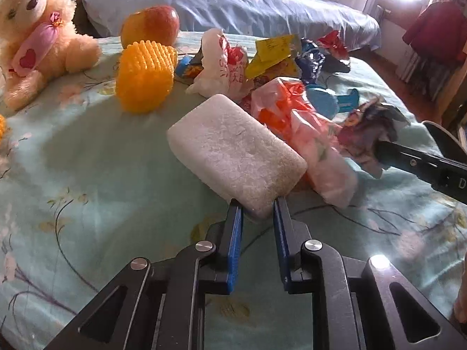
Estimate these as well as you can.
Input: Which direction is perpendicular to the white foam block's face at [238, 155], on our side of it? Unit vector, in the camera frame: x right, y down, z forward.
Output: (0.08, -0.33, -0.94)
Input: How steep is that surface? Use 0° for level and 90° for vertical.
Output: 15°
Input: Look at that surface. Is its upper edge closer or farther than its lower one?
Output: farther
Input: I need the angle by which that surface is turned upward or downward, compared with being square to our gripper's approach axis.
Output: up by 42°
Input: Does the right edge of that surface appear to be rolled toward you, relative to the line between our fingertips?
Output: no
